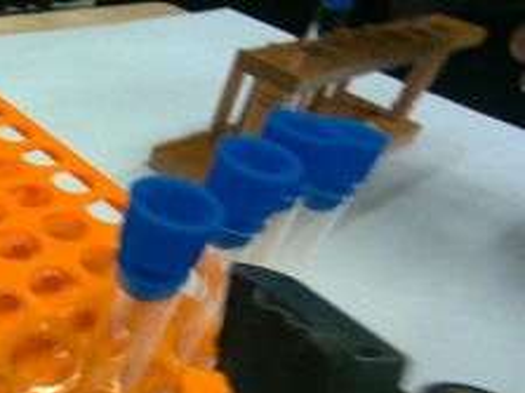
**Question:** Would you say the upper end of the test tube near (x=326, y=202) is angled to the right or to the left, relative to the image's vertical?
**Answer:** right

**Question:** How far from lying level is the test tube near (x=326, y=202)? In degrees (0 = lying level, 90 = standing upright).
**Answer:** 83 degrees

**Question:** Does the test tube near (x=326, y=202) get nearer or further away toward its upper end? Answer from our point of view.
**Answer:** nearer

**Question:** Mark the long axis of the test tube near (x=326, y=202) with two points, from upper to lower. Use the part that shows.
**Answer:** (x=374, y=127) and (x=282, y=270)

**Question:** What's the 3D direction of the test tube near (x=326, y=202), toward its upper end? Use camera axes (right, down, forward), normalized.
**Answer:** x=0.34, y=-0.75, z=-0.57

